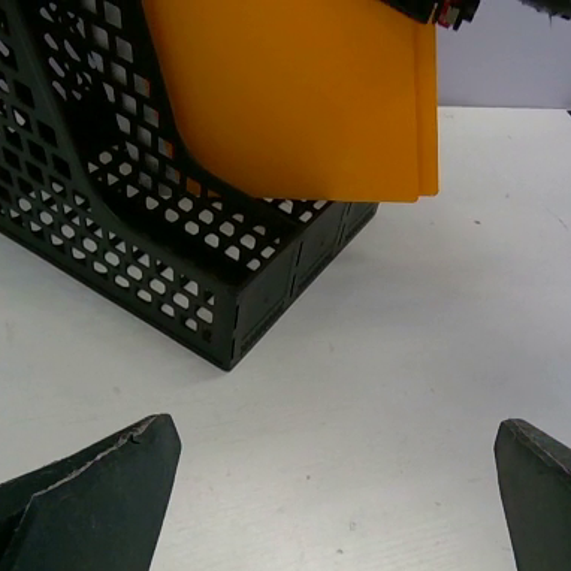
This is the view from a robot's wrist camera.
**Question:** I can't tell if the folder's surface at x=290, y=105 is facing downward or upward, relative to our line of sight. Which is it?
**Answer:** Down

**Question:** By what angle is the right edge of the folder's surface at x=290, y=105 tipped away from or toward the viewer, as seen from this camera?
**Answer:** 19 deg toward

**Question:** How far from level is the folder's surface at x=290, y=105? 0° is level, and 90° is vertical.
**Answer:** 81 deg

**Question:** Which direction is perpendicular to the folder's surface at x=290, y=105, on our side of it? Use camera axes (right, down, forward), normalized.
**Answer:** (-0.32, 0.53, -0.78)

